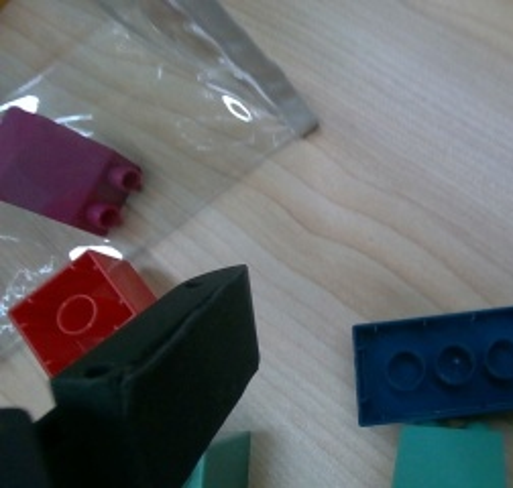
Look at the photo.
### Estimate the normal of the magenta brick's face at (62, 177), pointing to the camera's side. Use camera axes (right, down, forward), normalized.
[0.33, 0.14, -0.93]

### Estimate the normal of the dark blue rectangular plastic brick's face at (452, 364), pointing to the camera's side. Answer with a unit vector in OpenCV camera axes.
[-0.41, -0.23, -0.88]

